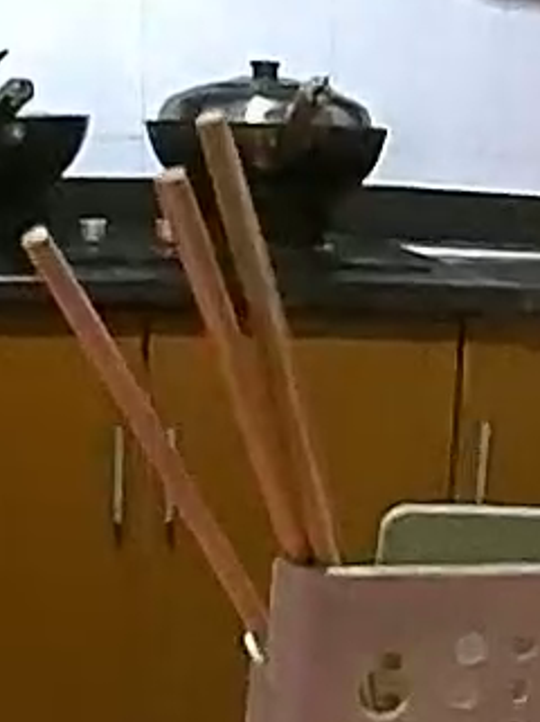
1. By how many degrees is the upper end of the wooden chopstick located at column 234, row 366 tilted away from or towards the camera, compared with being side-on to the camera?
towards by 23 deg
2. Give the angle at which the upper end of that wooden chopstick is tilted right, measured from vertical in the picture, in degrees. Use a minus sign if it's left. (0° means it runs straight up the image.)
-19
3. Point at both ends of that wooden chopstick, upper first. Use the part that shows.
column 165, row 170 and column 298, row 564
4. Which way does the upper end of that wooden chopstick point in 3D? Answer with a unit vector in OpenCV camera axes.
x=-0.28, y=-0.88, z=-0.39
